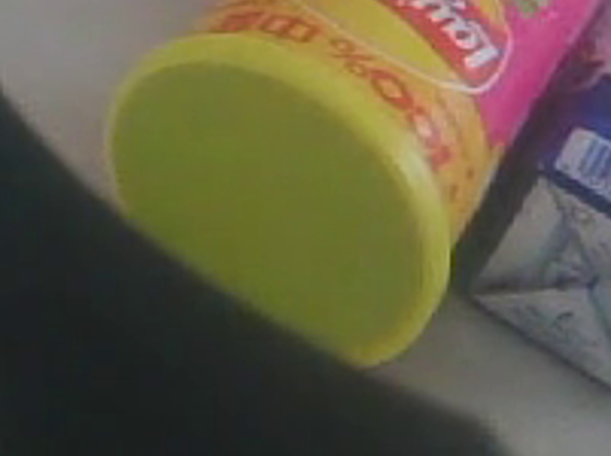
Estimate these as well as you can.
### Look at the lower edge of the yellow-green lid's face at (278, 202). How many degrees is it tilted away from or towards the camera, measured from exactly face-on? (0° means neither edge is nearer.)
38 degrees away

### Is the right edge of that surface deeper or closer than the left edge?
Closer

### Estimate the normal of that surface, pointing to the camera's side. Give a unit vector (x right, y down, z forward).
x=-0.41, y=0.56, z=-0.72

